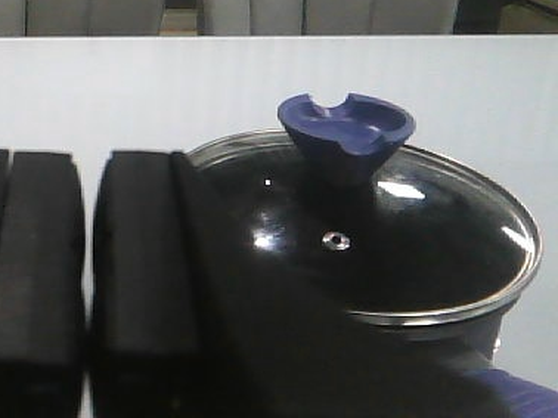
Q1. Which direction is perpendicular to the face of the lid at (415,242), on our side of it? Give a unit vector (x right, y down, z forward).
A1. [0.18, -0.81, -0.56]

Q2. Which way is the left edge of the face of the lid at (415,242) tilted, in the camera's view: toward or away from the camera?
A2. Toward.

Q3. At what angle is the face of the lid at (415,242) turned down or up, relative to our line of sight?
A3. Up by 55°.

